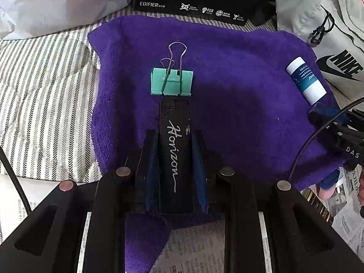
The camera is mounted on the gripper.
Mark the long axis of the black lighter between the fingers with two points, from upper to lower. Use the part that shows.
(x=175, y=97) and (x=176, y=213)
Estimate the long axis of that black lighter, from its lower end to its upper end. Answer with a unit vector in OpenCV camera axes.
[-0.03, -0.96, 0.27]
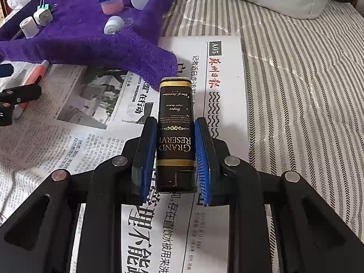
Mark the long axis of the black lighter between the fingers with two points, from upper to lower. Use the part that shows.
(x=176, y=76) and (x=174, y=192)
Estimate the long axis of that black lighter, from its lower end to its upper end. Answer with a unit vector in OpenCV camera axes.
[-0.01, -0.93, 0.36]
